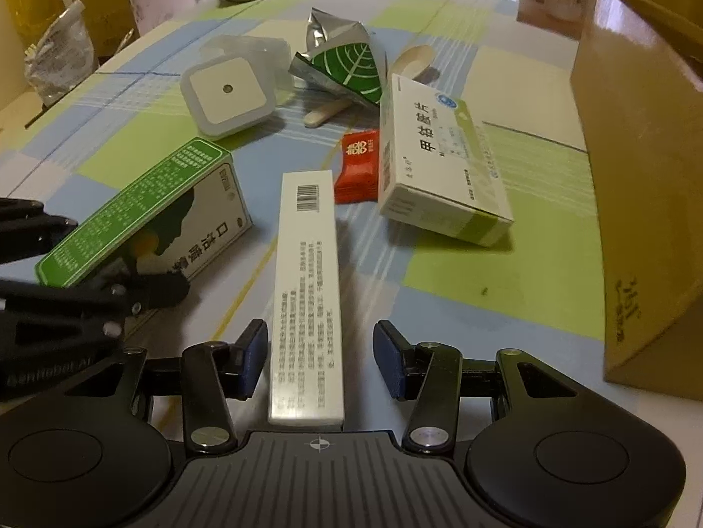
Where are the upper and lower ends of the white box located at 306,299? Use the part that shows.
307,169 and 305,429

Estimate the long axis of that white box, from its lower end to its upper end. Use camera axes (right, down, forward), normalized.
(-0.06, -0.82, 0.57)

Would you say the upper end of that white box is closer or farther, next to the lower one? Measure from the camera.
Farther

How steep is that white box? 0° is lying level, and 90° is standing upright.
1°

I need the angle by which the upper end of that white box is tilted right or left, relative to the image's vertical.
0°

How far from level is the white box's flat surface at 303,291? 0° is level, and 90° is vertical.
1°

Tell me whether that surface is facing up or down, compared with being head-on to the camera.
Up

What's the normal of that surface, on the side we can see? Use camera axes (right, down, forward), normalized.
(-0.01, -0.57, -0.82)

